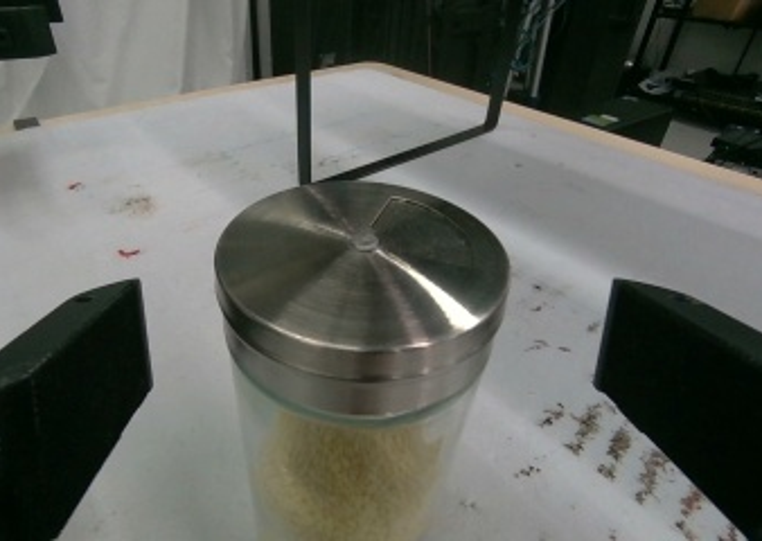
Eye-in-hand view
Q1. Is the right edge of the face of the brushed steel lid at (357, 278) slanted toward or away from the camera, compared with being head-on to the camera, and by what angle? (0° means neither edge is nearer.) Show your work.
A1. Normal (right, down, forward): (0.06, -0.79, -0.62)
Result: Away from the camera by 2°

